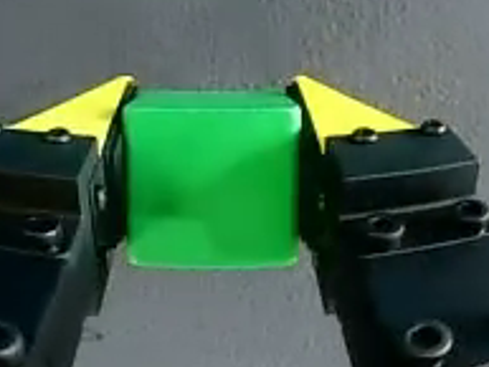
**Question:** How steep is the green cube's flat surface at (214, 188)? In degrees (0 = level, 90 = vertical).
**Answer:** 5°

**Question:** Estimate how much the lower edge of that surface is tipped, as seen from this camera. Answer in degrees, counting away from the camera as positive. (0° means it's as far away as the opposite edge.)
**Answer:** 18

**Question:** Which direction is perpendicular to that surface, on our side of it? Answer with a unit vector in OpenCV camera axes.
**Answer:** x=0.02, y=0.31, z=-0.95

